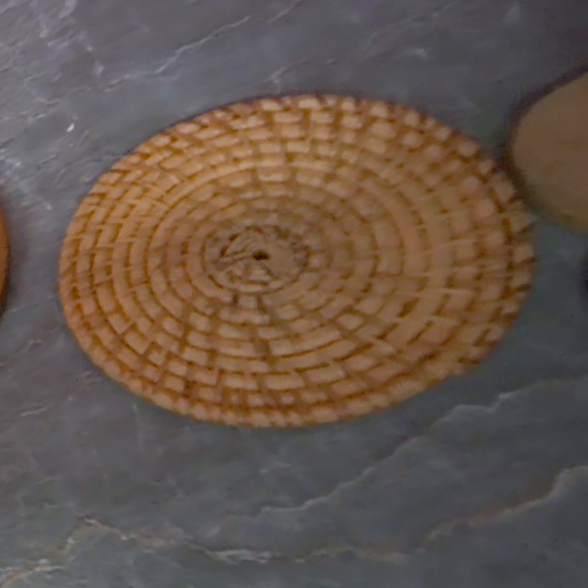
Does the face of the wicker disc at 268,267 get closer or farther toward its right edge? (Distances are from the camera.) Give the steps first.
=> Normal (right, down, forward): x=0.16, y=-0.47, z=-0.87
Result: Farther.
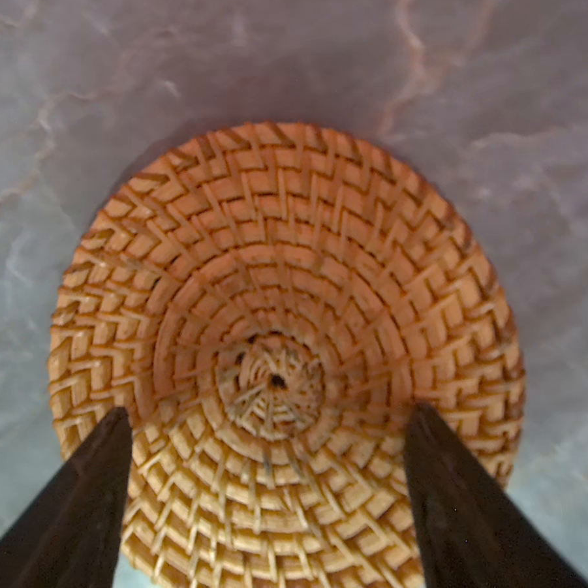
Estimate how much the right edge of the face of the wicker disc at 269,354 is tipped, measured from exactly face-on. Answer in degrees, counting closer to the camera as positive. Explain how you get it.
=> Normal (right, down, forward): x=-0.04, y=0.19, z=-0.98
Result: 6
